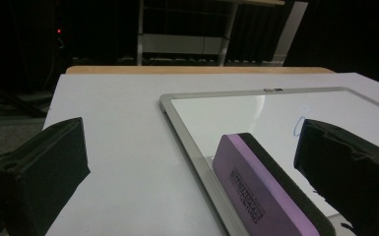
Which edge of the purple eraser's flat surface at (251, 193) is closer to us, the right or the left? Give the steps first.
Normal (right, down, forward): x=-0.92, y=-0.01, z=-0.40
Result: Right.
